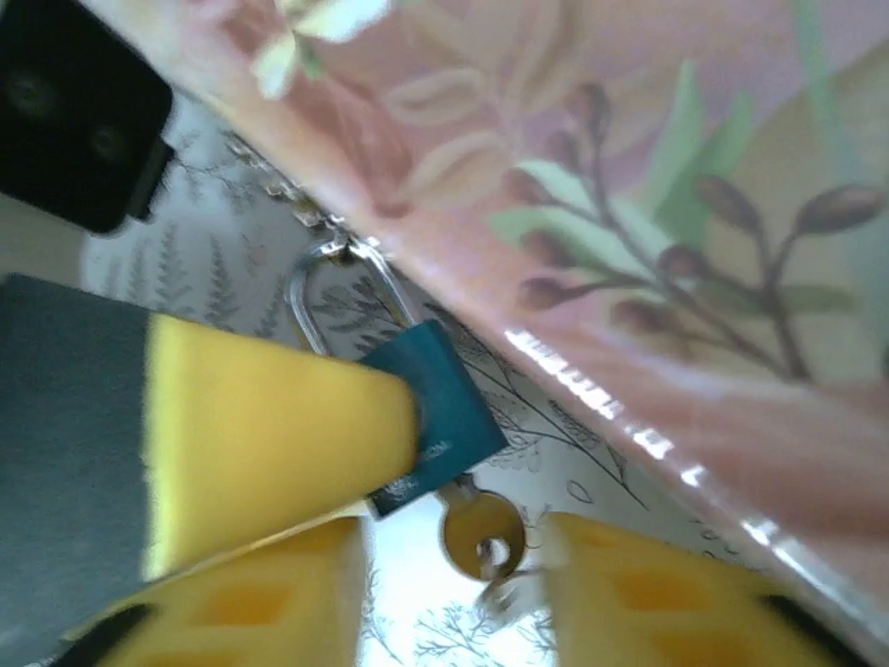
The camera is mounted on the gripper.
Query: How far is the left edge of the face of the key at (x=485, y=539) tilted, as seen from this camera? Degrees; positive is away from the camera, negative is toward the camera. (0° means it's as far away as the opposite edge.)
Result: 2
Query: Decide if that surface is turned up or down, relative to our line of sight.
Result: Down.
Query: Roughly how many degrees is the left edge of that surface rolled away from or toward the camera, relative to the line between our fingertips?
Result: Away by 6°.
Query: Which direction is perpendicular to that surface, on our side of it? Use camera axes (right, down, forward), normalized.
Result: (-0.10, 0.14, -0.99)
